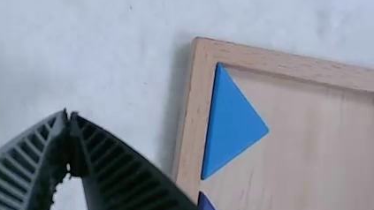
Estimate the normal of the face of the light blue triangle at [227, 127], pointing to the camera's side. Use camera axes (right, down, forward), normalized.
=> [0.32, 0.04, -0.95]
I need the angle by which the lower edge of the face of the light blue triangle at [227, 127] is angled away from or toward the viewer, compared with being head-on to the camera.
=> away by 5°
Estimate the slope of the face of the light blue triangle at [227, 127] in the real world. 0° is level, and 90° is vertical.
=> 4°
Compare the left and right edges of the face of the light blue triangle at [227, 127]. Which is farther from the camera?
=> right
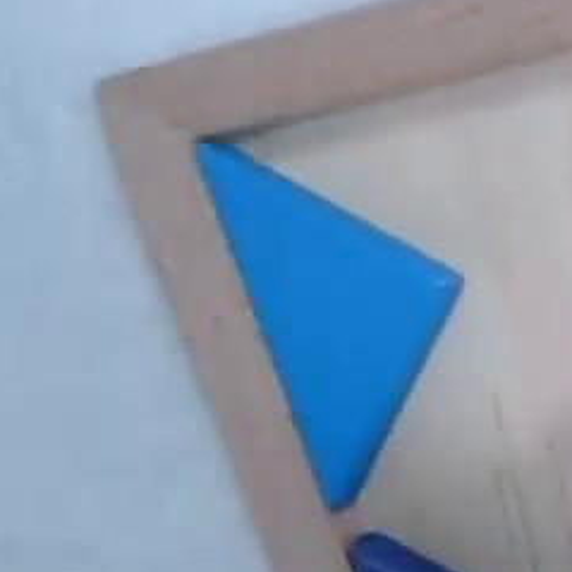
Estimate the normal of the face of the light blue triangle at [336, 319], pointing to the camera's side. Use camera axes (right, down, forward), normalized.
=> [-0.37, 0.14, -0.92]
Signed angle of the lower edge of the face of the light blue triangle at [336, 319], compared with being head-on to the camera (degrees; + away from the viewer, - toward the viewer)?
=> 10
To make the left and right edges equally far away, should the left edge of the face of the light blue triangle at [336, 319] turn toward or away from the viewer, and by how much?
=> turn it toward the viewer by 20°
